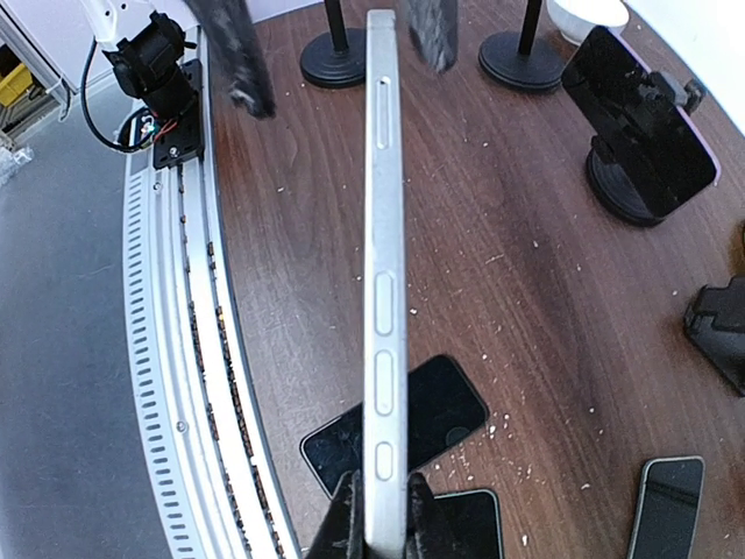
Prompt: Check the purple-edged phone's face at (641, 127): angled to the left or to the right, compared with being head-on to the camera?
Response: Left.

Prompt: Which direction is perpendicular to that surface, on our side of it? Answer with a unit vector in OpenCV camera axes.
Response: [-0.90, 0.29, -0.32]

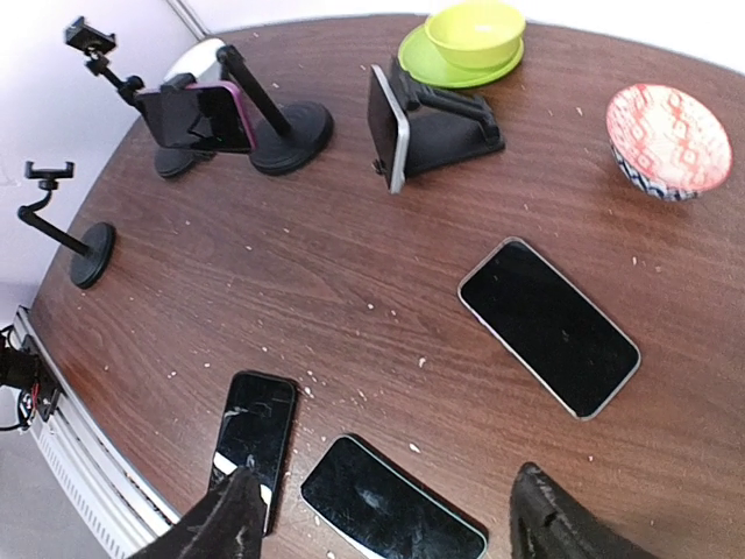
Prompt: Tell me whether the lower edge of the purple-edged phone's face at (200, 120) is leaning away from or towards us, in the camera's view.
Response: Away.

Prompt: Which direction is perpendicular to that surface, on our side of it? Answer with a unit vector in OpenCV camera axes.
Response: [-0.40, 0.76, -0.52]

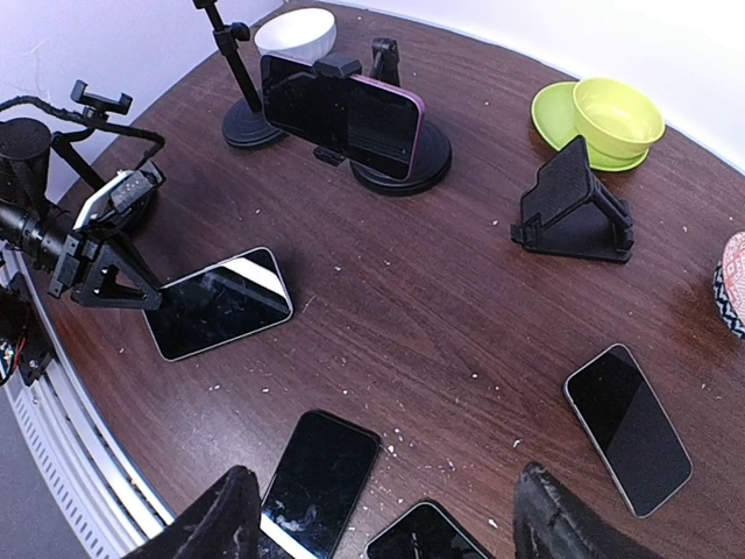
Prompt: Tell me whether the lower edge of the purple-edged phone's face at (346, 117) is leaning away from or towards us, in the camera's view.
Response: Away.

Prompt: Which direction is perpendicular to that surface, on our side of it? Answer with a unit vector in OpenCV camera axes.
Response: [-0.54, 0.64, -0.55]

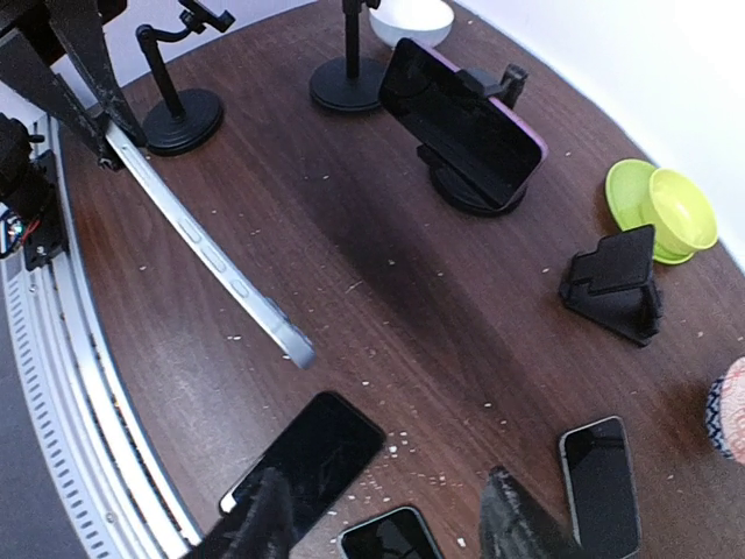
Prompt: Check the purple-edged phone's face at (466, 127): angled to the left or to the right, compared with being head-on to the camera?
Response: Left.

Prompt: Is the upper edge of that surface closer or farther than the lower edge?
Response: Closer.

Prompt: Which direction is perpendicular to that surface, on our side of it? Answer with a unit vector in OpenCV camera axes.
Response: [-0.71, 0.46, -0.54]

